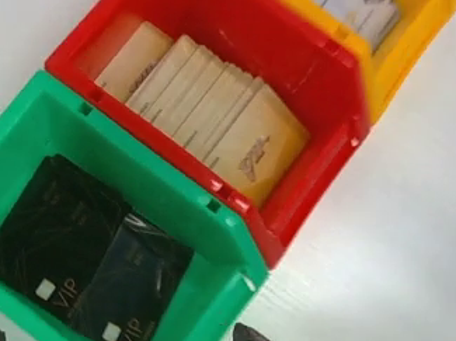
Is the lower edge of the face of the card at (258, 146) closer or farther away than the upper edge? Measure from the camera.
closer
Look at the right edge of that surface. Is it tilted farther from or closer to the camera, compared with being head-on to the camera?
farther
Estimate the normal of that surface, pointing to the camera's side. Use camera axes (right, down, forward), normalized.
(0.48, -0.10, -0.87)
